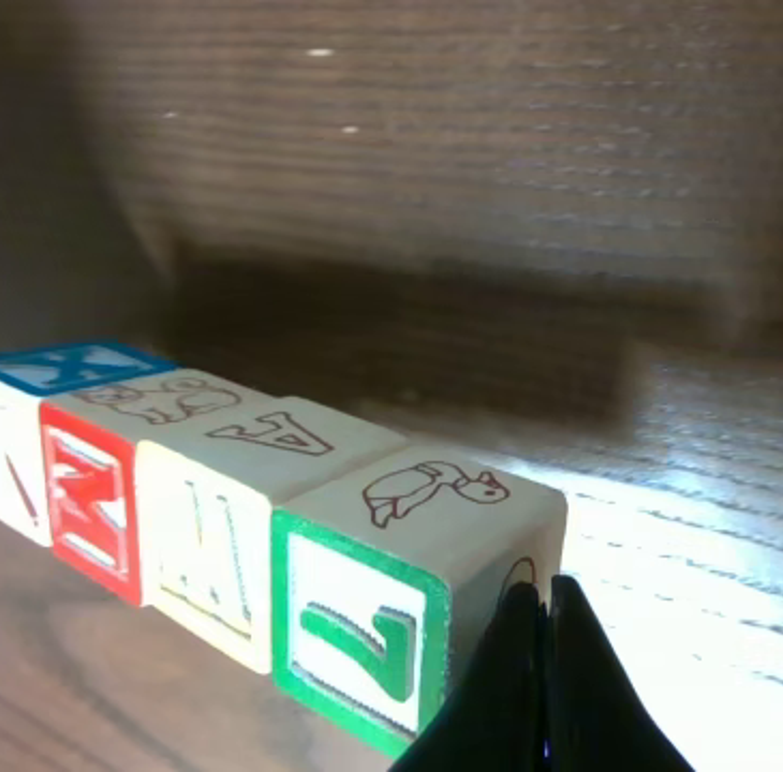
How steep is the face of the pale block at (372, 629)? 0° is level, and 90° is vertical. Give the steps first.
Normal (right, down, forward): x=-0.59, y=0.21, z=-0.78
Up: x=-0.50, y=0.18, z=-0.85
Result: 6°
